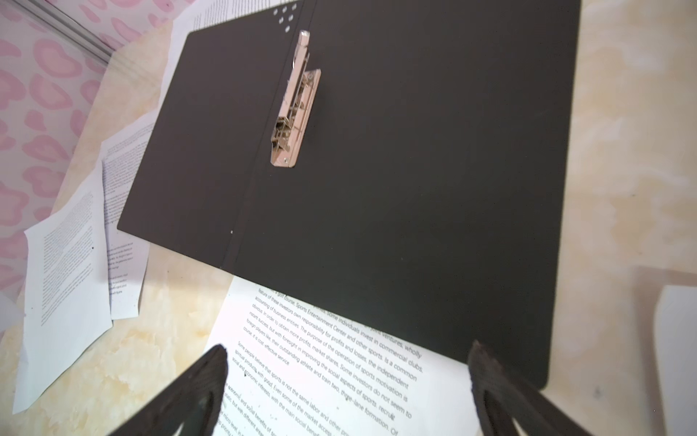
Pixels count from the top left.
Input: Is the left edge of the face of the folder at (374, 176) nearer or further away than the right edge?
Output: Further away.
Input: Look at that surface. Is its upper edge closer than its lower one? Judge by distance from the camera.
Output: No.
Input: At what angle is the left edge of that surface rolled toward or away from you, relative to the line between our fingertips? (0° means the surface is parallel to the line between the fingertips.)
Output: 25° away from me.
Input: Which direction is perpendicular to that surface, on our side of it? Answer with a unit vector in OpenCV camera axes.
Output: [-0.41, -0.27, -0.87]
